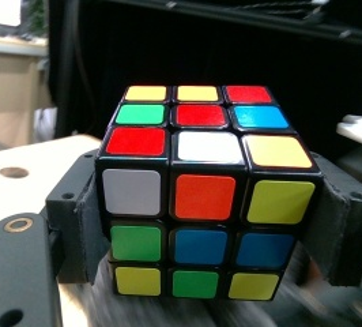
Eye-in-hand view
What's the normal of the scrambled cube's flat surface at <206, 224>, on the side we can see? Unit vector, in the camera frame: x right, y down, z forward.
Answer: [-0.02, 0.51, -0.86]
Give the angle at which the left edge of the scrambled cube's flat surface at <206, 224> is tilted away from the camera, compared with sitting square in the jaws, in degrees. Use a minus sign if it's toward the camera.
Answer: 3
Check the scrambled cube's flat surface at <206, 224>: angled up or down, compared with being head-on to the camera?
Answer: Down.
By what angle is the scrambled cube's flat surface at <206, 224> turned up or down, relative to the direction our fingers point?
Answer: 12° down.
